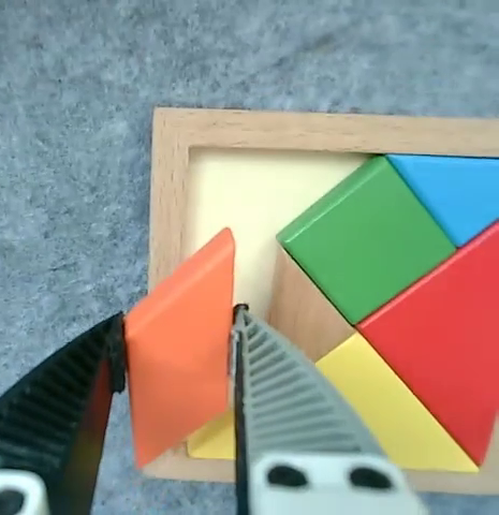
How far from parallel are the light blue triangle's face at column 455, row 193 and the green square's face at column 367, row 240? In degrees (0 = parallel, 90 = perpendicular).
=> 1 degree
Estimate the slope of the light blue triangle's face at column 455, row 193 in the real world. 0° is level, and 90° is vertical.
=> 1 degree
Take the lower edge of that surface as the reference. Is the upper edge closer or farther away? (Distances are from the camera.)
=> closer
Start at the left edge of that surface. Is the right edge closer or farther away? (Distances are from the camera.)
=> farther away
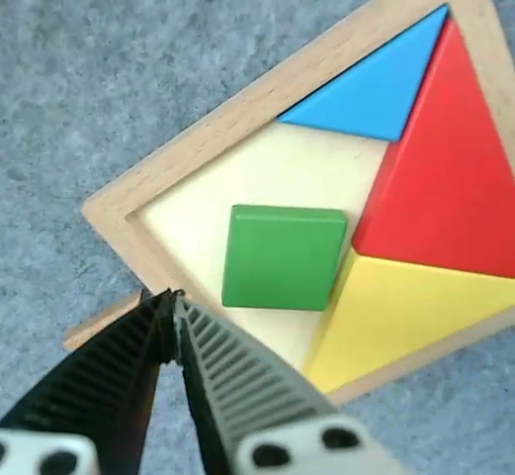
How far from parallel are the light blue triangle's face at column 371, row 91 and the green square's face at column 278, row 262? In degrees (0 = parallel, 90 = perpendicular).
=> 3 degrees
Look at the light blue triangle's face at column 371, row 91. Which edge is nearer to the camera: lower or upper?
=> the upper edge
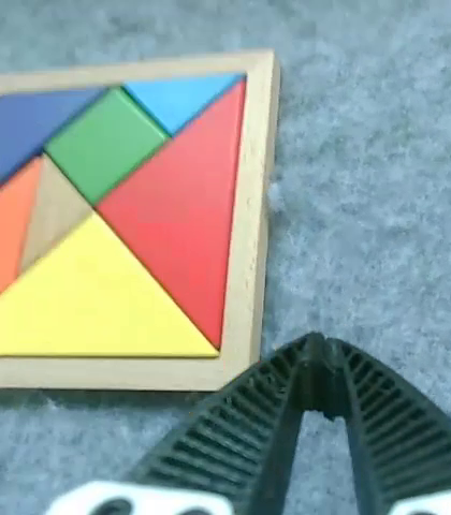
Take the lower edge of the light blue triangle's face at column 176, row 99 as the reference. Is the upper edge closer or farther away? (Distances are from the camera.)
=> farther away
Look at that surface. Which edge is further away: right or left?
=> the left edge
